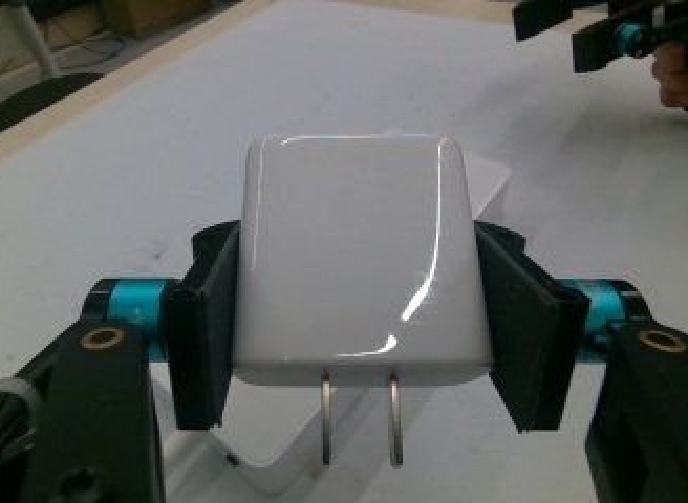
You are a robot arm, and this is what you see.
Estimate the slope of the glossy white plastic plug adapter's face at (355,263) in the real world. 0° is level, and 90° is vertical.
21°
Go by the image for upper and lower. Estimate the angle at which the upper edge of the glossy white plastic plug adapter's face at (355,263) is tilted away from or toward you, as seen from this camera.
22° away from me
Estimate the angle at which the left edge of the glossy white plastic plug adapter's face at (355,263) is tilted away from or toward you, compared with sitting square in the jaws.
3° away from me
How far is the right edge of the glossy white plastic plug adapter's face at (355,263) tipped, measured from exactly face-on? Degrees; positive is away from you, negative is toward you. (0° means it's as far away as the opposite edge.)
3
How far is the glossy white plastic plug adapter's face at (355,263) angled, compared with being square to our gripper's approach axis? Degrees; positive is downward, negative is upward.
-41
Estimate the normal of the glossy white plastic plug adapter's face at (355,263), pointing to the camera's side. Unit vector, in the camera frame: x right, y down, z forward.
[0.02, -0.39, -0.92]
